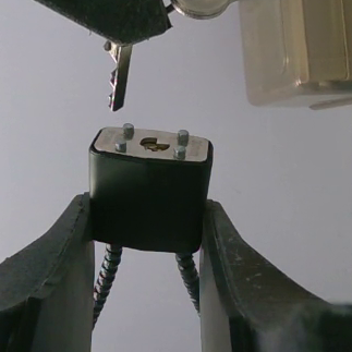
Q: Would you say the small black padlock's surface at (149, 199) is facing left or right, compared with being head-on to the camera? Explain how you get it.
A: Normal (right, down, forward): [-0.09, 0.41, -0.91]
Result: left
